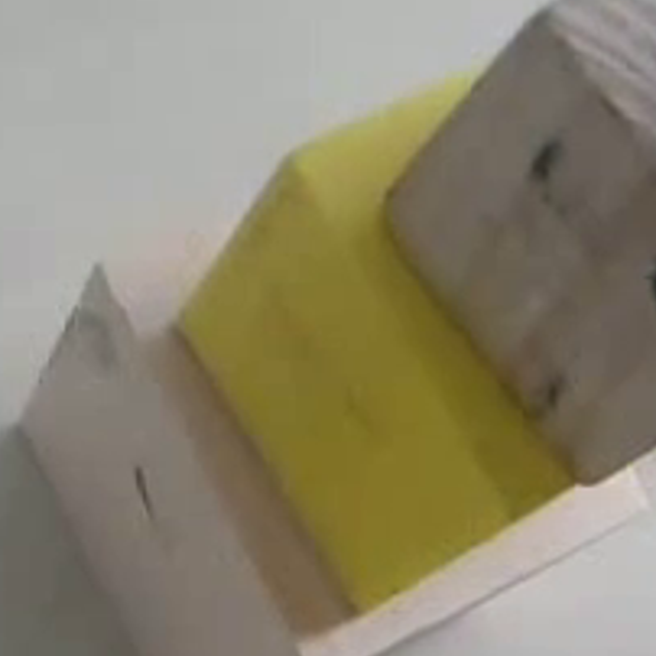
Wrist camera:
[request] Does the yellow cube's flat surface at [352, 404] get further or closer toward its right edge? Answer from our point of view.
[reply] Closer
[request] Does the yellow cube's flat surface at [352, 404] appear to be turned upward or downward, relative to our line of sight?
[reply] Downward
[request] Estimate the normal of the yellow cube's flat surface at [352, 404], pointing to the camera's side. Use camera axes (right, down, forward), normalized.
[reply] (-0.78, 0.38, -0.50)
